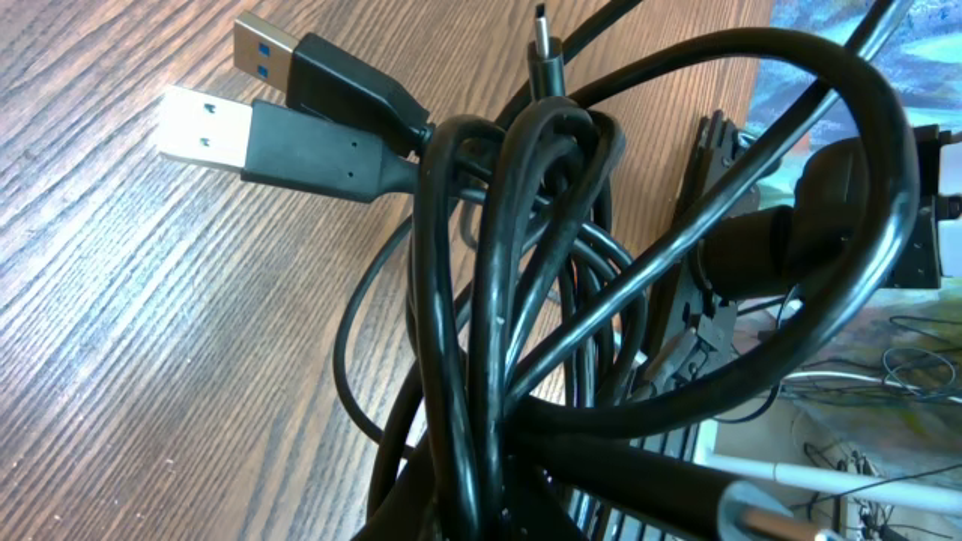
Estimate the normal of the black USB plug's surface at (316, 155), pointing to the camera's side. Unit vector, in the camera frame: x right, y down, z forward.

(0.52, 0.15, -0.84)

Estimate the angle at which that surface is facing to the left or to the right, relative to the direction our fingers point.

right by 33 deg

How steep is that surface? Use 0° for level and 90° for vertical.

18 deg

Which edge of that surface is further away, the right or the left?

right

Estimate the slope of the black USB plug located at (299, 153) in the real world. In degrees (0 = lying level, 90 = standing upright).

1 deg

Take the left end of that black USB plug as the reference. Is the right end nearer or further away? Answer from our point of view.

further away

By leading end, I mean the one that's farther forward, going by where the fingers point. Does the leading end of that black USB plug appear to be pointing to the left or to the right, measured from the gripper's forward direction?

right

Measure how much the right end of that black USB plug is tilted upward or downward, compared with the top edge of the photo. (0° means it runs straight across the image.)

down by 13 deg

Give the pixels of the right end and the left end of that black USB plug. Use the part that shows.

(416, 179) and (159, 121)

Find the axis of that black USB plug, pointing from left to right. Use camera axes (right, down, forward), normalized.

(0.85, 0.11, 0.51)

